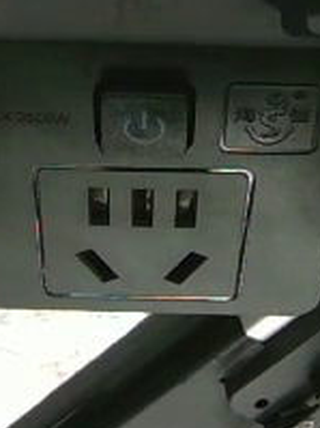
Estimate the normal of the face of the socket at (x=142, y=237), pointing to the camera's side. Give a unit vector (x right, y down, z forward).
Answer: x=0.02, y=0.75, z=-0.66
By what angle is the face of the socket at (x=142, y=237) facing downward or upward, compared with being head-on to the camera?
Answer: Down by 50 degrees
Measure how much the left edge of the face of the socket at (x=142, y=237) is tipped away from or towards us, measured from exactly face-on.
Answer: 0 degrees
